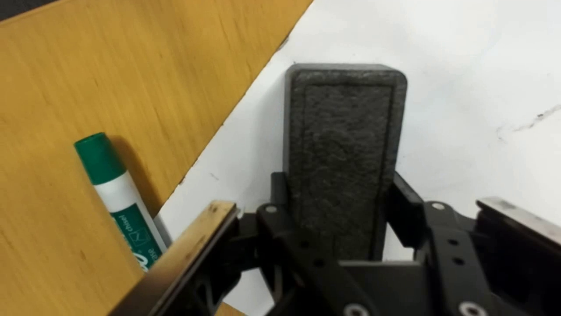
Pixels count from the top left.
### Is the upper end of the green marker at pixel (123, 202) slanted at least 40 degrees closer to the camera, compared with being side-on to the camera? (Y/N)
N

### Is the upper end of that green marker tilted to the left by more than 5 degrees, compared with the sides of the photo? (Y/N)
Y

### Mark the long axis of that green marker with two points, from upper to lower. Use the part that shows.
(89, 136) and (156, 265)

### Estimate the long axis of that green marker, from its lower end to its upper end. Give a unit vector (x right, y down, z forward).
x=-0.28, y=-0.90, z=-0.32

